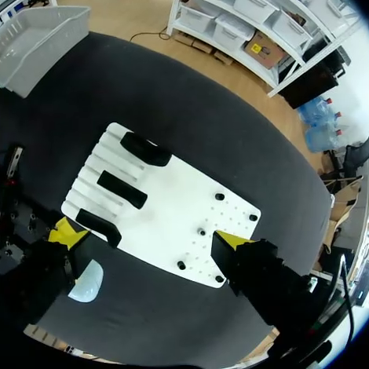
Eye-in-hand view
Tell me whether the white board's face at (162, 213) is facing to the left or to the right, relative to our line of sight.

Right.

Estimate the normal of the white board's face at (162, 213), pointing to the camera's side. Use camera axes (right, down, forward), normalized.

(0.28, -0.03, -0.96)

